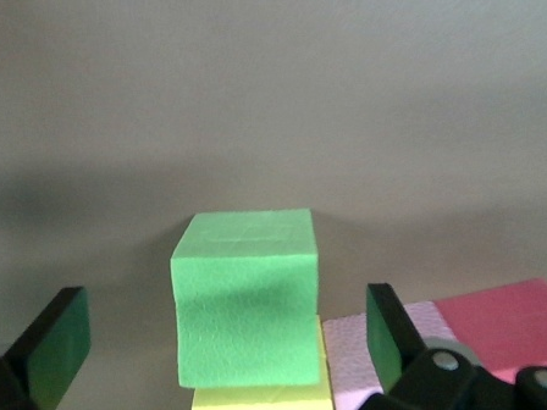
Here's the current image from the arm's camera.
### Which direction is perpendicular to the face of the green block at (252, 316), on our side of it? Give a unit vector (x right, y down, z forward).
(-0.03, 0.28, -0.96)

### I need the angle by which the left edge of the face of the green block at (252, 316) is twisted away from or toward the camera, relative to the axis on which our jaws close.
away by 4°

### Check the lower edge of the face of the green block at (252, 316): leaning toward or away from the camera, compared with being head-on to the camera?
away

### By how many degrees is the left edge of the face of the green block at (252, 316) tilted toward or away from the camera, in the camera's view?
away by 5°

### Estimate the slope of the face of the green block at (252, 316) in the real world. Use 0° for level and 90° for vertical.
2°

